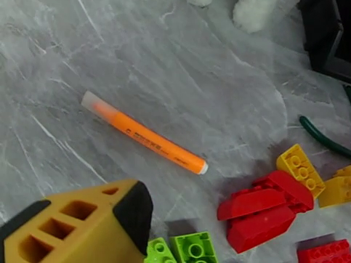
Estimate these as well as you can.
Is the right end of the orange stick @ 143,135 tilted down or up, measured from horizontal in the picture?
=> Down.
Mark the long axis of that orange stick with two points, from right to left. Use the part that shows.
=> 206,170 and 83,95
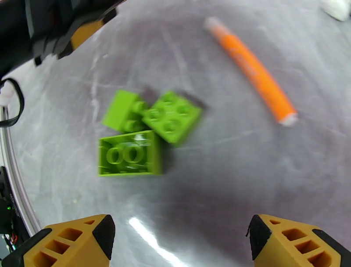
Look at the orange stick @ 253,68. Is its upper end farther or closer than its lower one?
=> Farther.
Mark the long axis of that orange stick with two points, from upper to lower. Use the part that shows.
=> 207,17 and 292,125
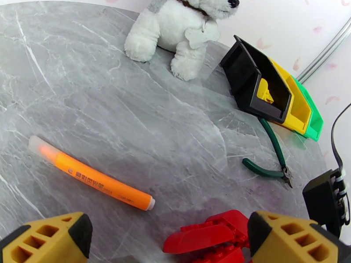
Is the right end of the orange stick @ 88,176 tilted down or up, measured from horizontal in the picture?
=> Down.
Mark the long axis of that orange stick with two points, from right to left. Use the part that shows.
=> 153,205 and 29,139
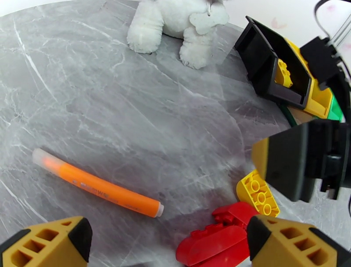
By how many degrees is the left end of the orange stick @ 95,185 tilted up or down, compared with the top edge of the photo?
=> 25° up.
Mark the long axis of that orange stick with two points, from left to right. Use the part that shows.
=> 33,152 and 162,212
